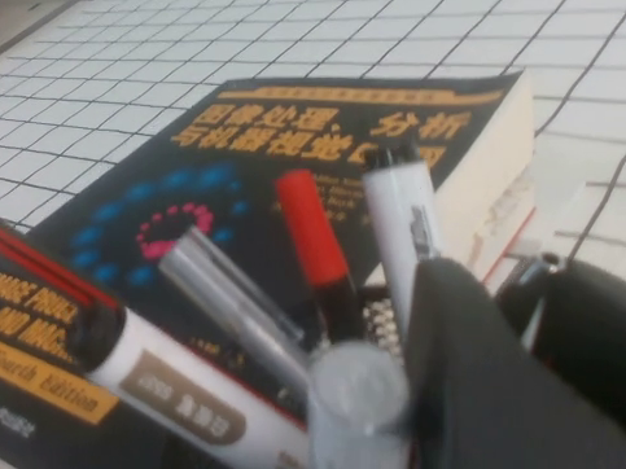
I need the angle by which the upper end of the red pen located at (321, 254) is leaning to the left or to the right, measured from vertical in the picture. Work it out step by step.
Ends: upper (289, 172); lower (354, 340)
Result: to the left by 21°
